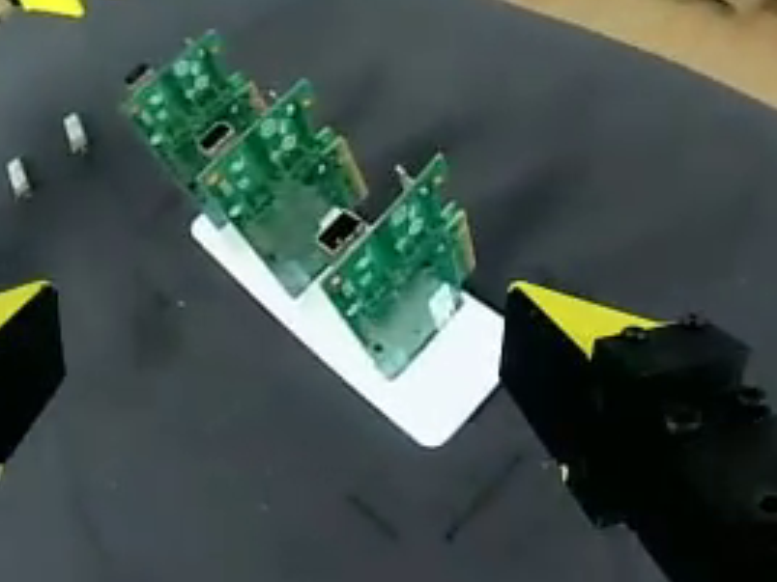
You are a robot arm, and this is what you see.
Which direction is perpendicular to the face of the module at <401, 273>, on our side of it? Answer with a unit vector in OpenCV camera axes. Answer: x=0.71, y=0.55, z=-0.44
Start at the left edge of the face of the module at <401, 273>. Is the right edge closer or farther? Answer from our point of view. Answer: Farther.
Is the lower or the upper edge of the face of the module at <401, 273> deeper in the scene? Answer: Lower.
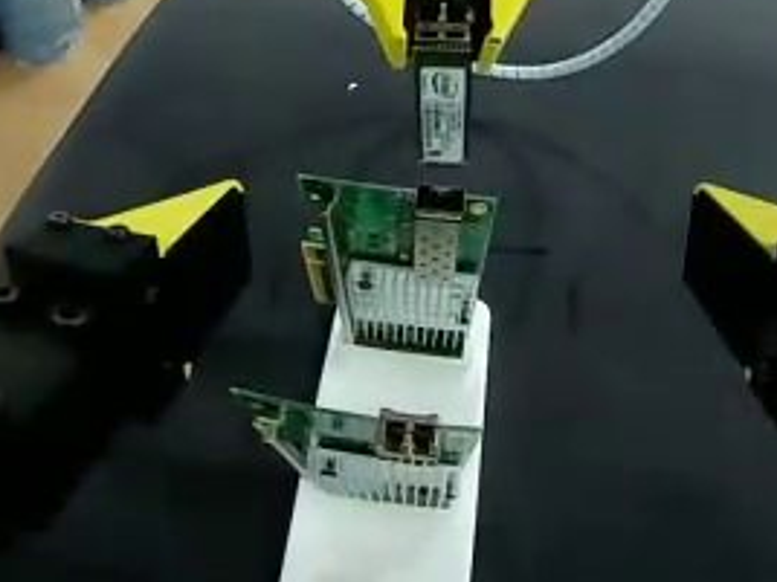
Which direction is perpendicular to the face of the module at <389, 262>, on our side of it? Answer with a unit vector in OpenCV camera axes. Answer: x=-0.18, y=0.85, z=-0.50
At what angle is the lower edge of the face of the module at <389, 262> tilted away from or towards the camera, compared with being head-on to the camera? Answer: 57 degrees away.
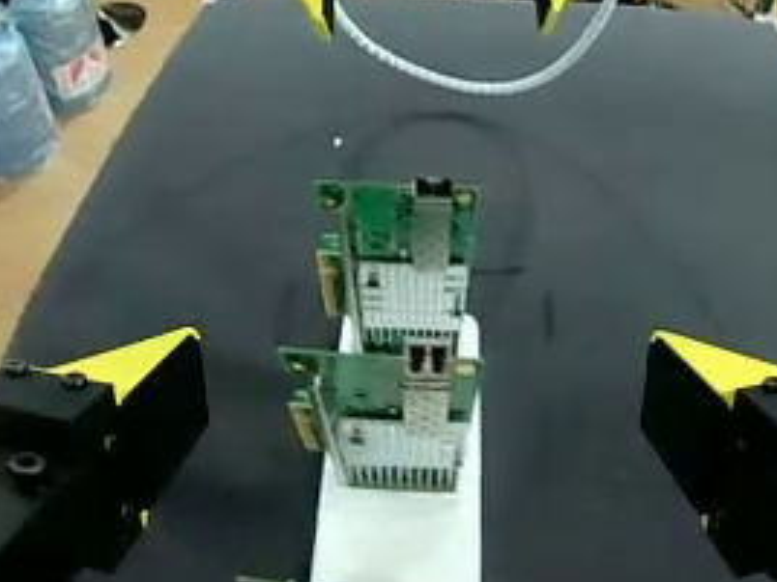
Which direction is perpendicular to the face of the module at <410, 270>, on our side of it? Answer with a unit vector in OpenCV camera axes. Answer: x=-0.09, y=0.80, z=-0.60
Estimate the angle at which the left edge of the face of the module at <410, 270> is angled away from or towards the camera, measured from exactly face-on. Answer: 6 degrees away.
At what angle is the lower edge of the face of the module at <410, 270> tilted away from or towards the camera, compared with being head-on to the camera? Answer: 51 degrees away.
